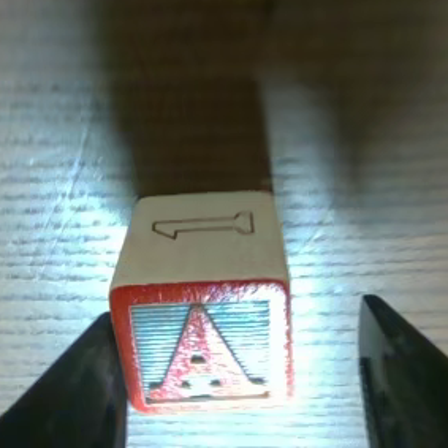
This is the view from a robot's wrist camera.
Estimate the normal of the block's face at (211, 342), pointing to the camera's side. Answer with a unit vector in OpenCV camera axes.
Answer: [0.02, 0.42, -0.91]
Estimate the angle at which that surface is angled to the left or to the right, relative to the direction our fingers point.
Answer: right by 2°
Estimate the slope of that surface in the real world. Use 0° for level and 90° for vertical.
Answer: 6°
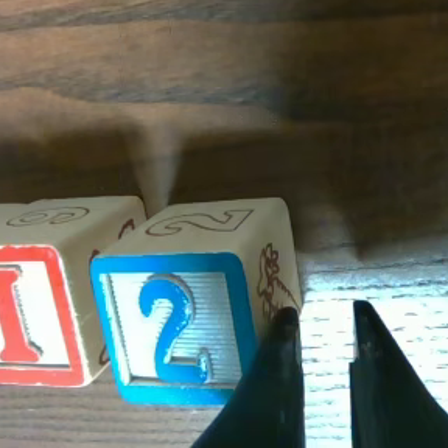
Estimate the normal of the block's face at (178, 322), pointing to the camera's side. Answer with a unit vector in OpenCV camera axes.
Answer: [-0.37, 0.30, -0.88]
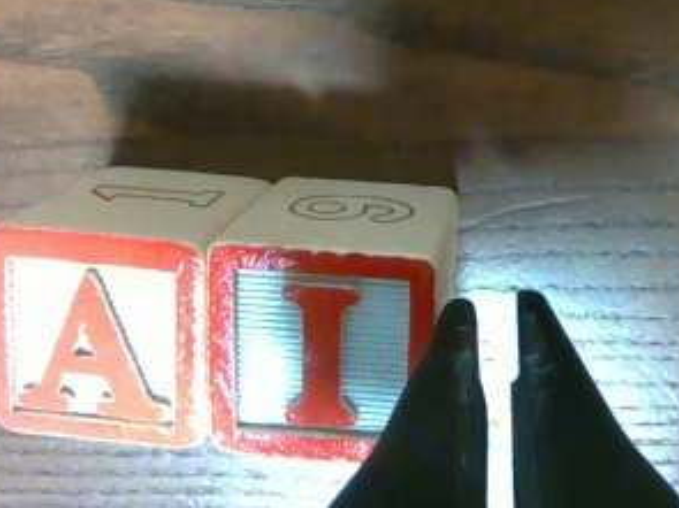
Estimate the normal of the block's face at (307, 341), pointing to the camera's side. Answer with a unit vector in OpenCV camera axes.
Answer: [-0.24, 0.35, -0.91]
